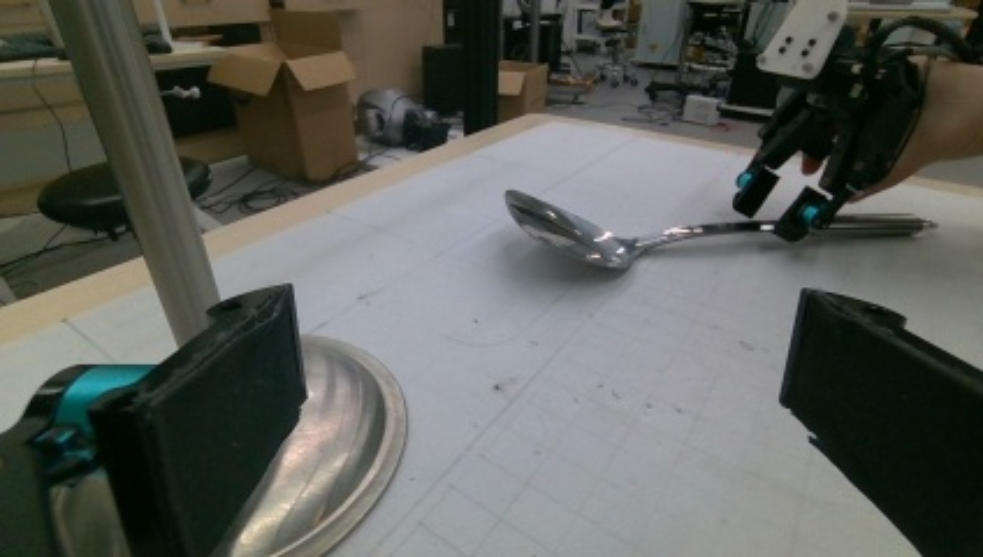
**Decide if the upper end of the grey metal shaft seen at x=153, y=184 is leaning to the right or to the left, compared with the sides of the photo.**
Left.

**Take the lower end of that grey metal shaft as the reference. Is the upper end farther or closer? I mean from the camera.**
Closer.

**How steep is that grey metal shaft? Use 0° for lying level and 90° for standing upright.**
88°.

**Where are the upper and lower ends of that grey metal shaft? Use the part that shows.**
x=88, y=0 and x=205, y=336

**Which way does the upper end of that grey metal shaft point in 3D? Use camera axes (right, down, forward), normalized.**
(-0.01, -0.88, -0.48)

